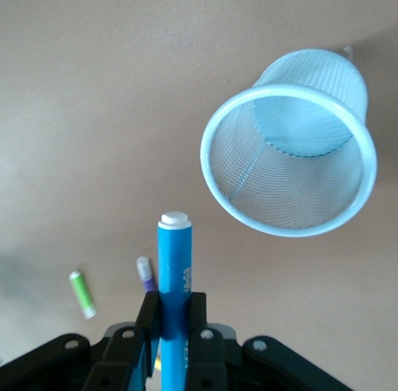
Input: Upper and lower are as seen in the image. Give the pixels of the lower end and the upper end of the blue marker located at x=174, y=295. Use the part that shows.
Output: x=174, y=390 and x=173, y=212
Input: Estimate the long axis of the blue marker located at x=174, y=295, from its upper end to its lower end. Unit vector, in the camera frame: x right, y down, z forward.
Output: (-0.01, 0.98, 0.18)
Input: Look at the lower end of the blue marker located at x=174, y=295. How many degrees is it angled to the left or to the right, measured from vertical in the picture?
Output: 0°
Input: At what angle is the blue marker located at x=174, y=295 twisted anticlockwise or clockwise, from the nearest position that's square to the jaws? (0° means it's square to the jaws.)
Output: 1° clockwise
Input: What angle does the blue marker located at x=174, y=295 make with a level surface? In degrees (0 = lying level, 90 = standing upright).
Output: 25°
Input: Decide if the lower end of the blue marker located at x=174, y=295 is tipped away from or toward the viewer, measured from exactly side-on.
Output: away from the viewer
